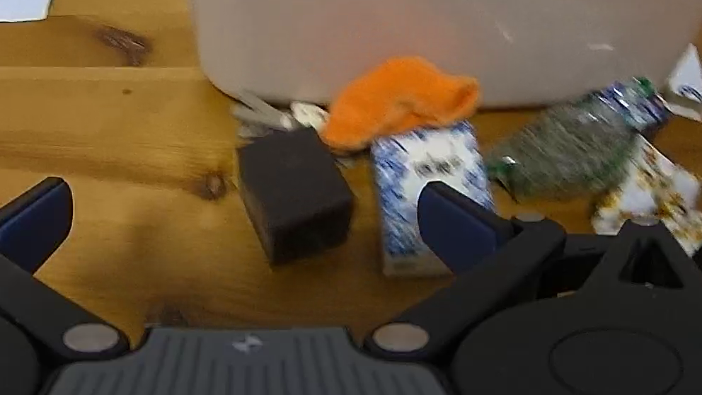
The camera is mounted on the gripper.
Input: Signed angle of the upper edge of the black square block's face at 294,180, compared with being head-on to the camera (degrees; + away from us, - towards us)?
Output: 35
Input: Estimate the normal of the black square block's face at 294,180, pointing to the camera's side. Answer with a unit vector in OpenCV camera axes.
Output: (0.08, -0.54, -0.83)
